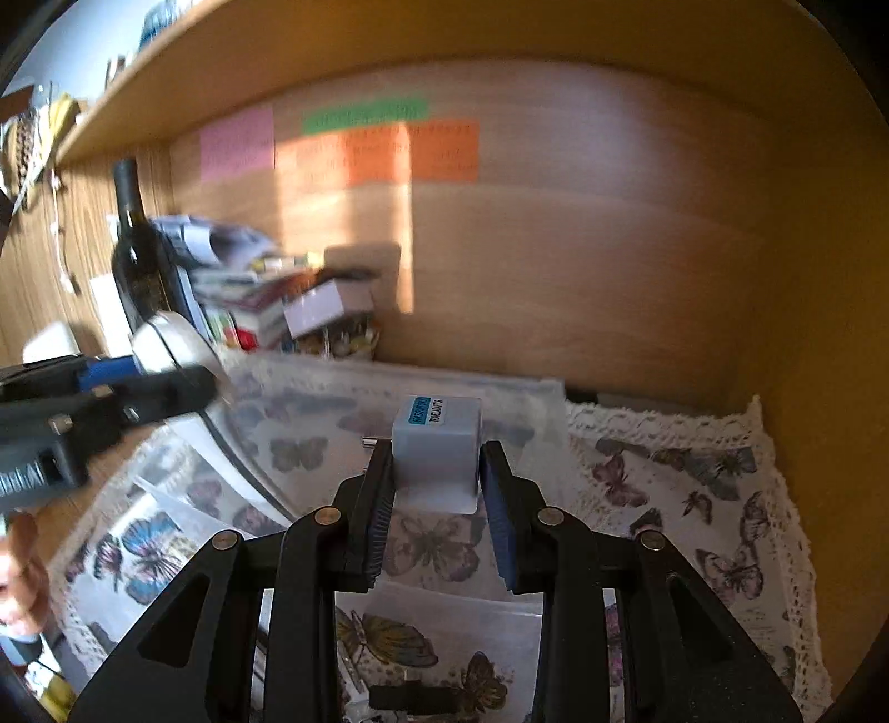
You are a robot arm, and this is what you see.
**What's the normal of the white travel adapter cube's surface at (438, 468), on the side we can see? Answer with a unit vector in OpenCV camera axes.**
[-0.09, 0.20, -0.98]

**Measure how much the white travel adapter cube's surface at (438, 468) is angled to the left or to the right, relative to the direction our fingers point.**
To the left by 6 degrees

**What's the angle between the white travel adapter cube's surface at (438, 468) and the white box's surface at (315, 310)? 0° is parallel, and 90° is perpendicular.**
8 degrees

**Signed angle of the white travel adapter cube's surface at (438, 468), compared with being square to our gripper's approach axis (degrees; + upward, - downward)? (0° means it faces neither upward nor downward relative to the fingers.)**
2

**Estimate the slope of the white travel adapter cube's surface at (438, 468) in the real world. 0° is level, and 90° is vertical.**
70 degrees

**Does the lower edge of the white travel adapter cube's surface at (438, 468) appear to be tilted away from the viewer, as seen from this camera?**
Yes

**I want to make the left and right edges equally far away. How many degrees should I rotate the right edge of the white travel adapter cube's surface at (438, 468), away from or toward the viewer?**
Turn it away from the viewer by 7 degrees

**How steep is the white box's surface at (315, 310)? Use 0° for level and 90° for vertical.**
77 degrees

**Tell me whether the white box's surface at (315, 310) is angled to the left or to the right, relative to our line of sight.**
To the left

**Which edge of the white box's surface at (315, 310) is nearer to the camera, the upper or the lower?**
The upper edge

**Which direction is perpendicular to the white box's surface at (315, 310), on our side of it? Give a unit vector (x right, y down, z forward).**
[-0.16, 0.32, -0.93]

